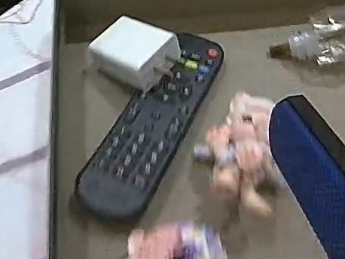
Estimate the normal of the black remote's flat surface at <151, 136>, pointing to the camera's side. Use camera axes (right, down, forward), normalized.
(0.09, -0.51, -0.86)
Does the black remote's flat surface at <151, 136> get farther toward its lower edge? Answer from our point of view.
No.
